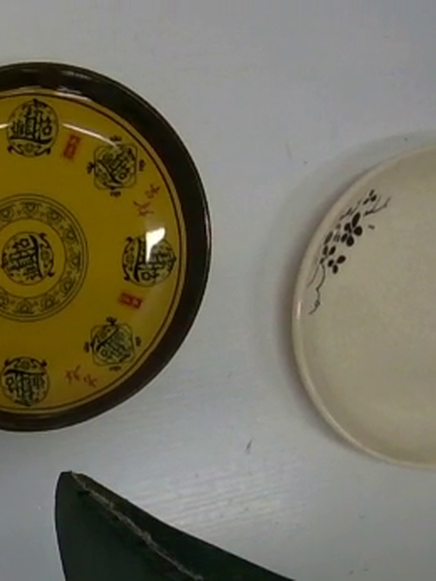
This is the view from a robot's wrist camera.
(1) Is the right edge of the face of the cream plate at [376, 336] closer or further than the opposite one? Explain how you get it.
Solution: Normal (right, down, forward): [0.52, -0.06, -0.85]
Result: Further
